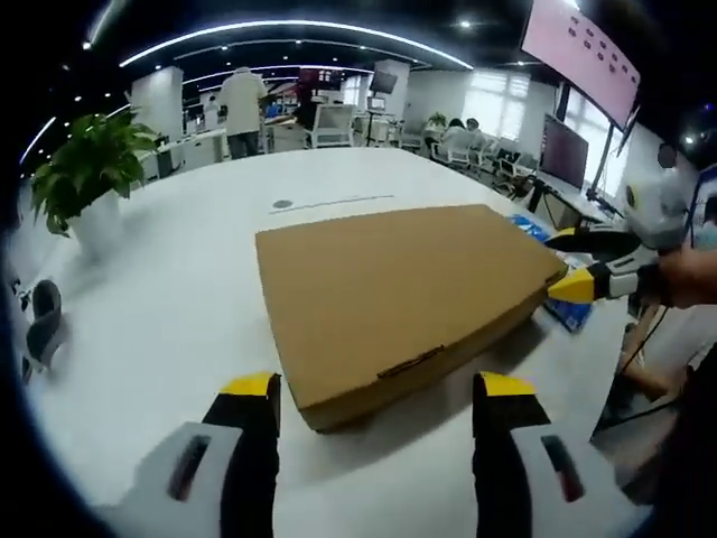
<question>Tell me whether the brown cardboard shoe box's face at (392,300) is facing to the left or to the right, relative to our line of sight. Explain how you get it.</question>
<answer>Normal (right, down, forward): [0.10, -0.75, -0.66]
Result: Right.</answer>
